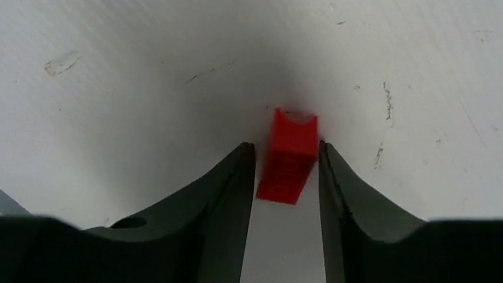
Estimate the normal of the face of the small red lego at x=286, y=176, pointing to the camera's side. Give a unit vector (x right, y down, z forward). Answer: x=-0.11, y=0.71, z=-0.69
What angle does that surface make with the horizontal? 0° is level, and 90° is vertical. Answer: 18°
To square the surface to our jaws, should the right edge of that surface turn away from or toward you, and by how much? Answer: 0°
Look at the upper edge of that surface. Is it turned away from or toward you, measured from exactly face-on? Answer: toward
